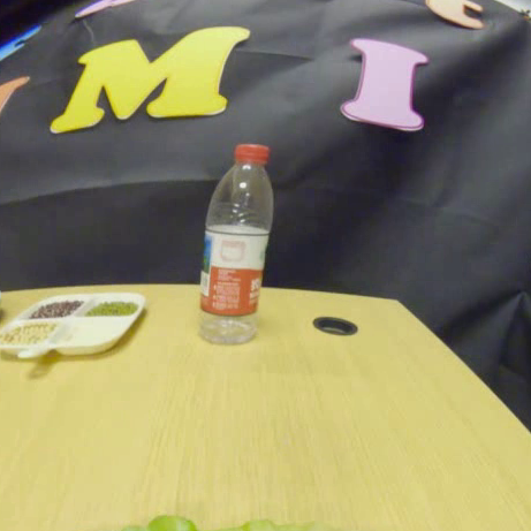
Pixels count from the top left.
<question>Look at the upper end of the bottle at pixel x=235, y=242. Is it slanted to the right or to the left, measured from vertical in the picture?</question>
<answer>To the right.</answer>
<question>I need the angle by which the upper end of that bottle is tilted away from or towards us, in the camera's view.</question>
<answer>4° towards us.</answer>
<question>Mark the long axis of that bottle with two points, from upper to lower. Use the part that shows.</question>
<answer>x=254, y=145 and x=225, y=343</answer>
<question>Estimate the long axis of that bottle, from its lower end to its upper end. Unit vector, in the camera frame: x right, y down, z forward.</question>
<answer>[0.11, -0.99, -0.12]</answer>
